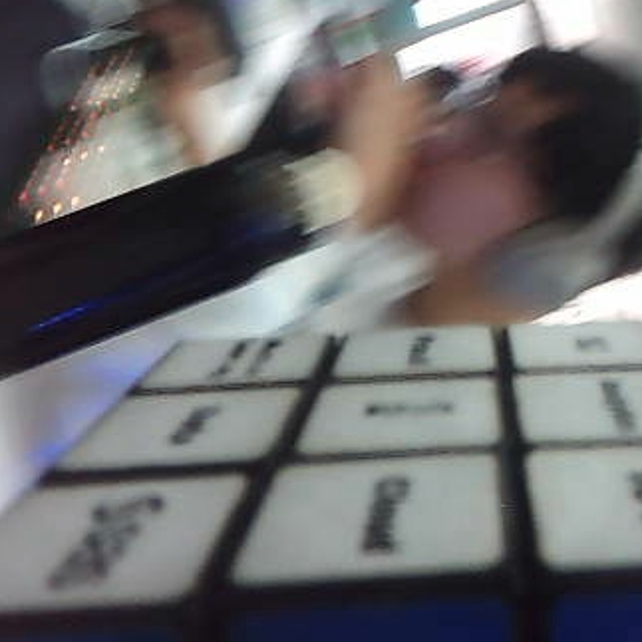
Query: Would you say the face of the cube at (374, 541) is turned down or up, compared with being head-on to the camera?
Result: up
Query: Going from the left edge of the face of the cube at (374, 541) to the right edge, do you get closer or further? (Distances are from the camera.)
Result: closer
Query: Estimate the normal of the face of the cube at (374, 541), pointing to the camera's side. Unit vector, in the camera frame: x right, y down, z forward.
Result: [-0.08, -0.95, -0.31]
